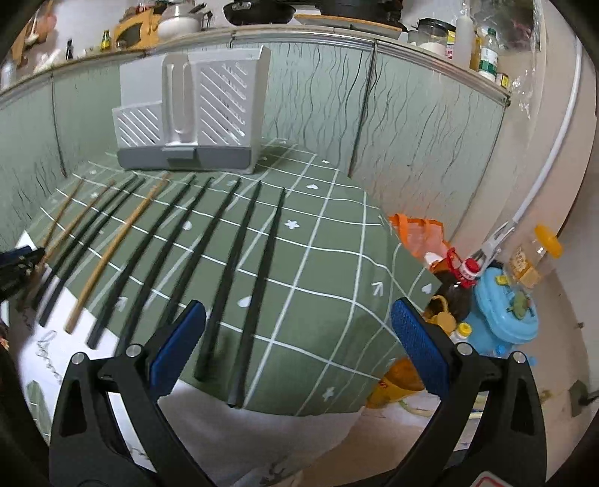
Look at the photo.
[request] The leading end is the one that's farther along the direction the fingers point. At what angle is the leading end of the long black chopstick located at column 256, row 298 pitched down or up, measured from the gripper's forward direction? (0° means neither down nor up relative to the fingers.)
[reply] up by 25°
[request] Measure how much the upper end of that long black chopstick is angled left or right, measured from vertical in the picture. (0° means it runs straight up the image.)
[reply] right by 13°
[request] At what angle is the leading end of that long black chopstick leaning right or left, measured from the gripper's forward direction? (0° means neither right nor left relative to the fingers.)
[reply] right by 5°
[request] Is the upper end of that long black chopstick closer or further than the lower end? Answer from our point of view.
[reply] further
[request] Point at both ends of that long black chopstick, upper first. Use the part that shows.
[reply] column 285, row 188 and column 232, row 407
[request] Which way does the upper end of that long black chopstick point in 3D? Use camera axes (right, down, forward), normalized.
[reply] [0.08, -0.65, 0.75]
